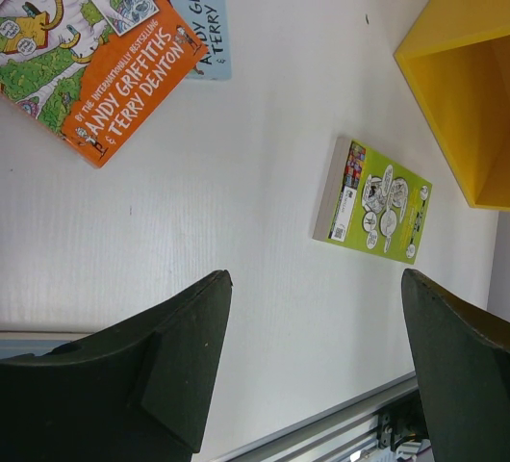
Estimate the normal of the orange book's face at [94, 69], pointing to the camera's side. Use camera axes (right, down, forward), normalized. x=0.52, y=0.13, z=-0.84
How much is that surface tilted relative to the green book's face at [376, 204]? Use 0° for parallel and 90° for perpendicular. 1°.
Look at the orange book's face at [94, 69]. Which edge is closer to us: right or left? The left edge.
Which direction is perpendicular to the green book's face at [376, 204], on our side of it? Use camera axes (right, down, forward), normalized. x=0.53, y=0.14, z=-0.83
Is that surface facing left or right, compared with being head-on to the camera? Right.
